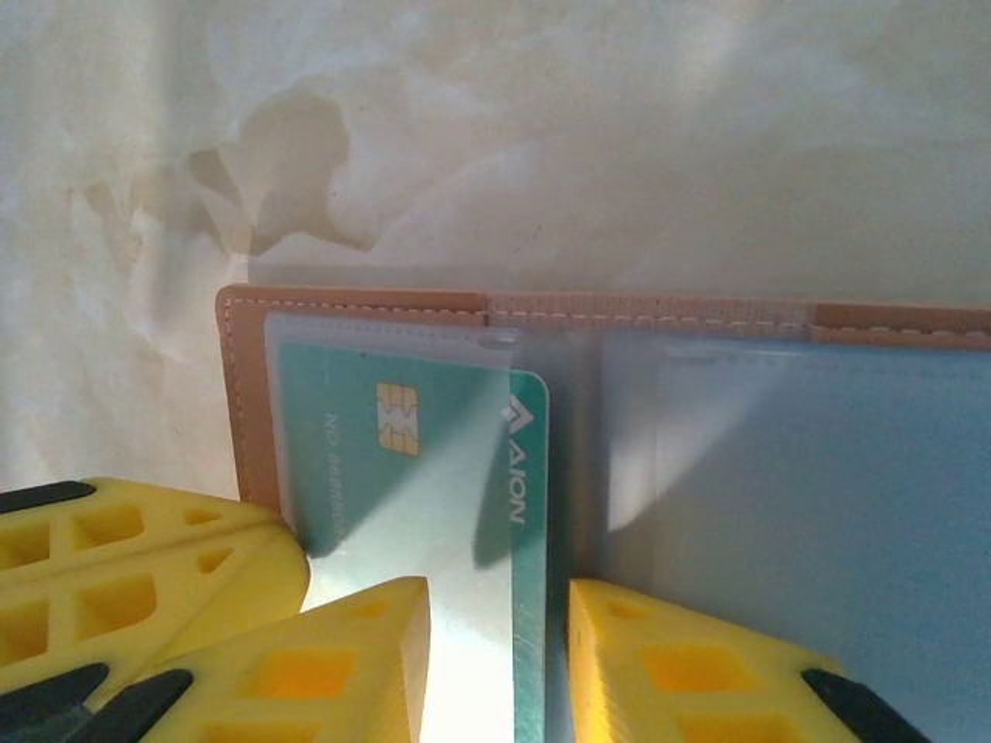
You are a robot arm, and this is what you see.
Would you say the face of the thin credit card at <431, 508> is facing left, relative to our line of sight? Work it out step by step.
Normal (right, down, forward): [-0.50, 0.22, -0.84]
Result: Yes.

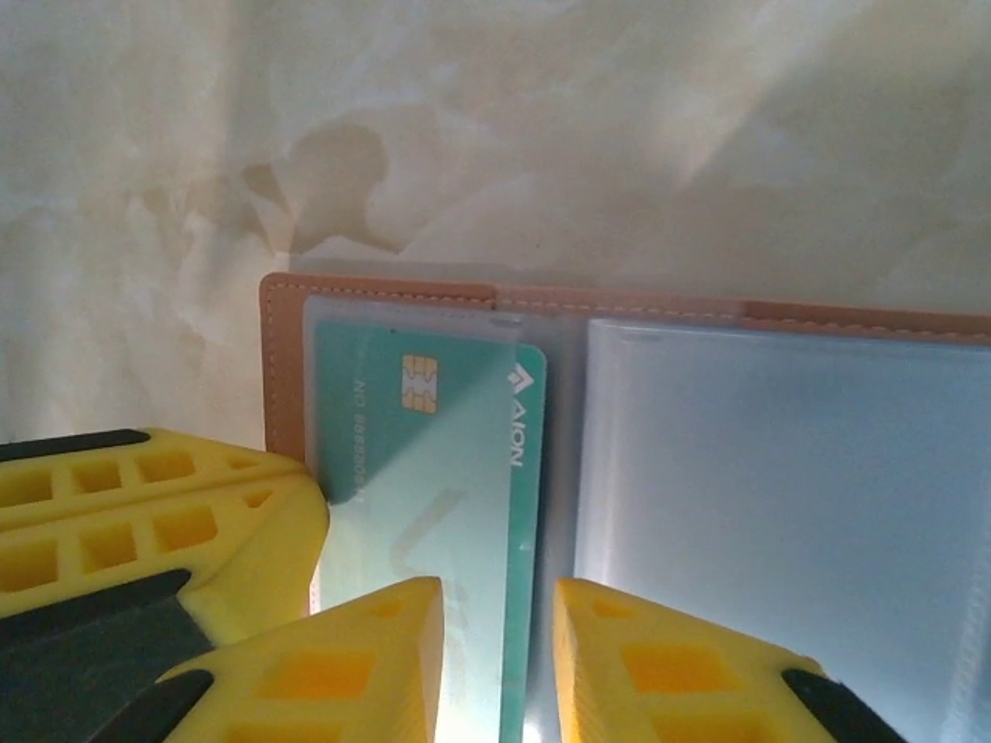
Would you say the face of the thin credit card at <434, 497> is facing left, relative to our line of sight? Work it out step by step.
Normal (right, down, forward): [-0.43, 0.15, -0.89]
Result: Yes.

